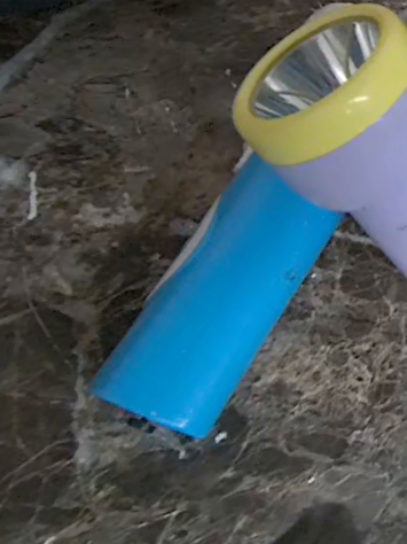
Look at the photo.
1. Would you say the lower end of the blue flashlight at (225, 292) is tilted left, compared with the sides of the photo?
yes
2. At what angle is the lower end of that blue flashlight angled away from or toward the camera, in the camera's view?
6 deg toward
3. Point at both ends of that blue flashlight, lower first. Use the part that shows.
(144, 421) and (297, 179)
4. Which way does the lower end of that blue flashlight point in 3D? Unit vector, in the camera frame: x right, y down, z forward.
x=-0.48, y=0.87, z=-0.11
